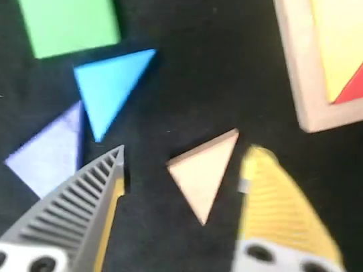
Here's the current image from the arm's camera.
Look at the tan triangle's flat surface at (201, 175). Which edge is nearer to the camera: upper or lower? The upper edge
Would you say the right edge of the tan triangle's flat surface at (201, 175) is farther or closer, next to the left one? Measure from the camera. Farther
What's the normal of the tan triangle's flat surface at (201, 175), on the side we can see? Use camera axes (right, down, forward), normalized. (0.08, 0.41, -0.91)
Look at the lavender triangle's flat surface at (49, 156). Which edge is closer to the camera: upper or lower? The upper edge
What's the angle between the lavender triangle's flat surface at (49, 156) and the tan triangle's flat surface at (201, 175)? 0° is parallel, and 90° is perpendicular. 2°
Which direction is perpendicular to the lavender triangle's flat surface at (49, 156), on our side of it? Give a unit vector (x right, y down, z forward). (0.07, 0.38, -0.92)
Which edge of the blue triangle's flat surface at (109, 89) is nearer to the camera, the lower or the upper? The upper edge
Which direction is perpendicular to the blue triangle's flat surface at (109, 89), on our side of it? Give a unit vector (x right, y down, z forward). (0.08, 0.38, -0.92)
